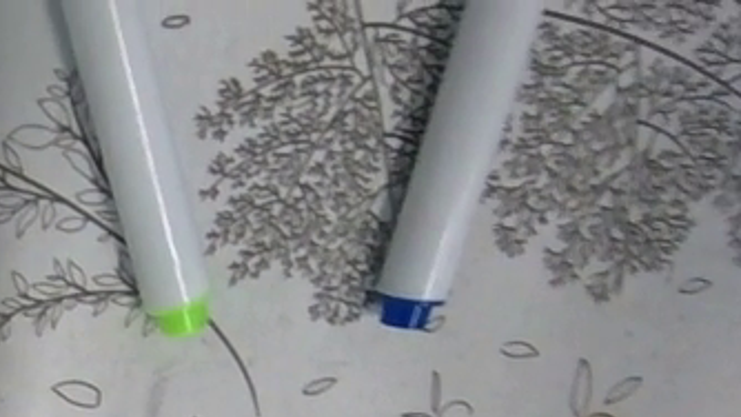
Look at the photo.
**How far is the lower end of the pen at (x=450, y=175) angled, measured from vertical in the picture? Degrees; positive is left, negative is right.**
19

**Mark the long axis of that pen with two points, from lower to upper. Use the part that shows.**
(x=398, y=327) and (x=512, y=0)

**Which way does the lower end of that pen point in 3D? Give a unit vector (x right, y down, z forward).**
x=-0.21, y=0.98, z=0.01

